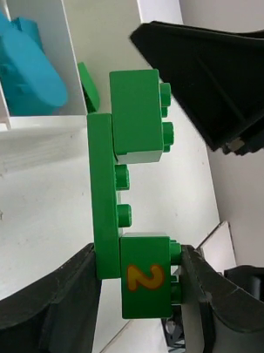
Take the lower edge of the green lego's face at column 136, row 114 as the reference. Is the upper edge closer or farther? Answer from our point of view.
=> farther
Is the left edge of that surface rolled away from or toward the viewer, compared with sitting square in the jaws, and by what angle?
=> 0 deg
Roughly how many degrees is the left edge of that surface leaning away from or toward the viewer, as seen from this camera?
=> away from the viewer by 4 deg
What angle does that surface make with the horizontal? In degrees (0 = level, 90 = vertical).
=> 62 deg
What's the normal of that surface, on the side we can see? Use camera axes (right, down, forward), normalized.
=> x=-0.09, y=-0.18, z=-0.98
